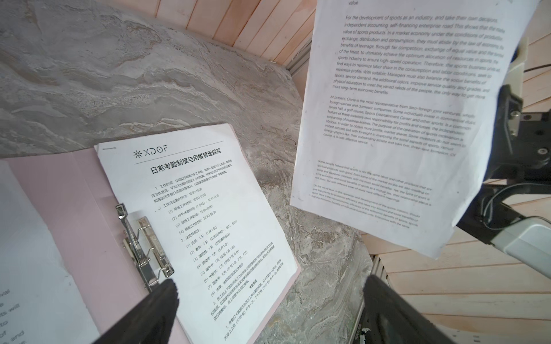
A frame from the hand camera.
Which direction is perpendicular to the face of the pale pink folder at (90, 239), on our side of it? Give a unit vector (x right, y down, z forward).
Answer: [0.73, -0.38, -0.57]
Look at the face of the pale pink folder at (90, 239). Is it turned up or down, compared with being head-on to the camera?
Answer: Up.
